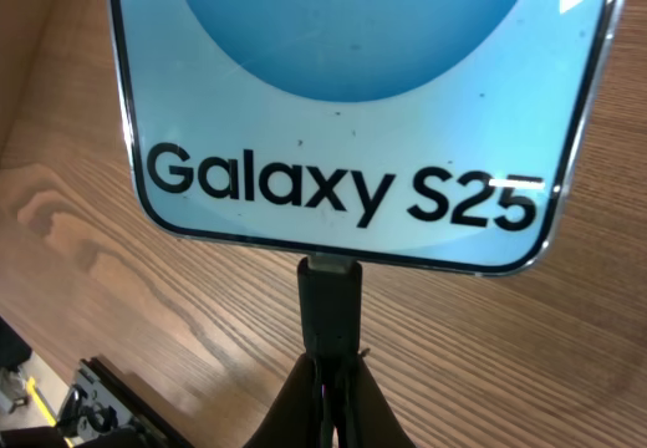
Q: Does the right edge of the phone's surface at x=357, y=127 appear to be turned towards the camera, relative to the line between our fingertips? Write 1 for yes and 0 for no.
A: 1
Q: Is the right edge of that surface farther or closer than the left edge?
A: closer
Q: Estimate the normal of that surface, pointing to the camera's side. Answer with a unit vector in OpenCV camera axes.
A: x=-0.22, y=0.34, z=-0.91
